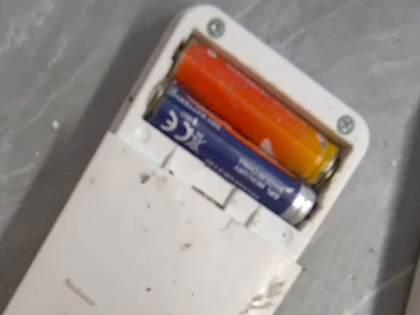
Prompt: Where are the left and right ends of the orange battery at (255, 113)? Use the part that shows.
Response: (181, 53) and (329, 174)

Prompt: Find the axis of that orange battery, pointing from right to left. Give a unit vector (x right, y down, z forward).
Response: x=-0.80, y=-0.60, z=-0.10

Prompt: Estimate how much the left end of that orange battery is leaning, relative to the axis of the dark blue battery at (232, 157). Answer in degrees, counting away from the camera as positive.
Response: 4

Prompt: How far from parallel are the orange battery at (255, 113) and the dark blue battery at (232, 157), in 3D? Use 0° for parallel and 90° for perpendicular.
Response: 4°

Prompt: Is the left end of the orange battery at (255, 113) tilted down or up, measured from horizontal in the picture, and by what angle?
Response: up by 39°

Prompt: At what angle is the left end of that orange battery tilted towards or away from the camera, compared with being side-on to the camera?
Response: towards by 7°

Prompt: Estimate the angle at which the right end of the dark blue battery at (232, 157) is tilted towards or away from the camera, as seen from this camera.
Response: away by 11°

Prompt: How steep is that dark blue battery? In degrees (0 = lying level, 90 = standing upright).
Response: 2°

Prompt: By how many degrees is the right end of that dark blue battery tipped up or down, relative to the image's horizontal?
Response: down by 36°

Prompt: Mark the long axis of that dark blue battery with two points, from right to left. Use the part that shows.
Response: (309, 213) and (156, 102)

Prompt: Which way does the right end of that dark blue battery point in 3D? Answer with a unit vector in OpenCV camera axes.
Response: x=0.82, y=0.56, z=0.16

